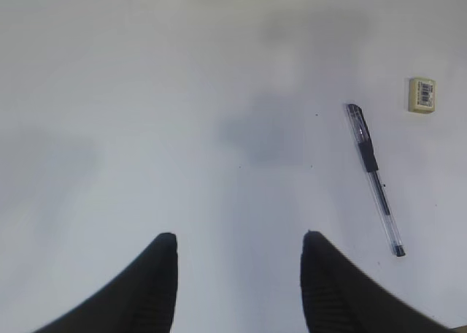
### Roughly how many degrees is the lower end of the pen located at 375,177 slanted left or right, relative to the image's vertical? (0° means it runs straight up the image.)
17° right

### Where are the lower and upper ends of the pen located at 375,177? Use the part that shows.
399,256 and 352,103

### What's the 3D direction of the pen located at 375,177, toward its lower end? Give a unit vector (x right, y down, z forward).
(0.28, 0.96, 0.00)

